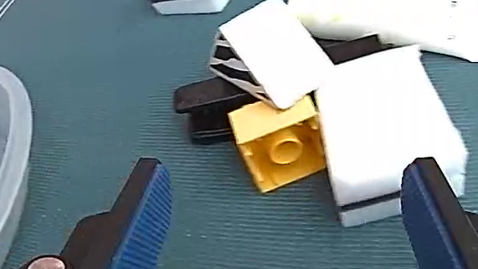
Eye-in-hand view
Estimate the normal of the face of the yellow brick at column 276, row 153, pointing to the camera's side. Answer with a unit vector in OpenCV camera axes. (0.15, 0.57, -0.81)
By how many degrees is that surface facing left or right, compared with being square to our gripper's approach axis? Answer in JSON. {"direction": "right", "degrees": 13}
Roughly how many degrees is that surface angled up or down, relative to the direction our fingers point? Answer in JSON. {"direction": "down", "degrees": 10}
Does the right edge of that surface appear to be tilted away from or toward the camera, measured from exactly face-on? Away.
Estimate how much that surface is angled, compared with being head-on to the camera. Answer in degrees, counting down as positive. 38
